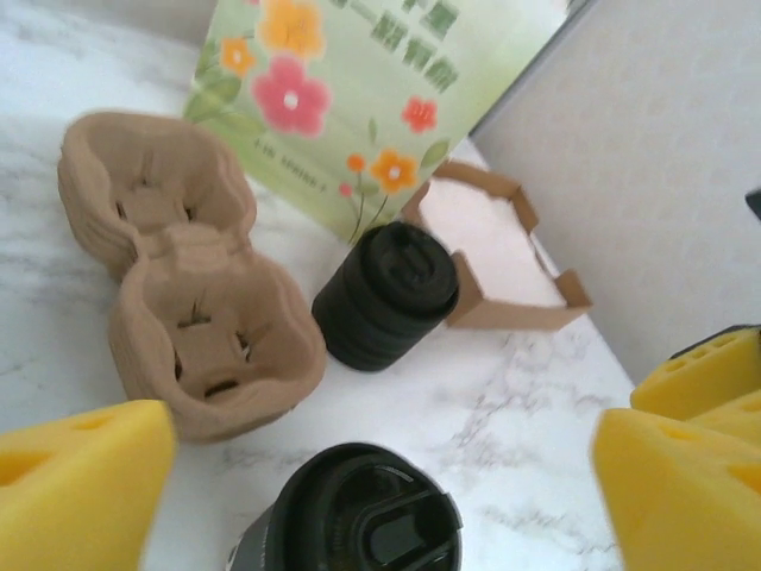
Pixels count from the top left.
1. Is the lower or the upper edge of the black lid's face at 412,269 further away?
upper
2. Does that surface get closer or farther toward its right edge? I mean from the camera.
farther
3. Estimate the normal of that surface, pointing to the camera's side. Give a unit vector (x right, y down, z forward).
(0.44, -0.49, -0.75)
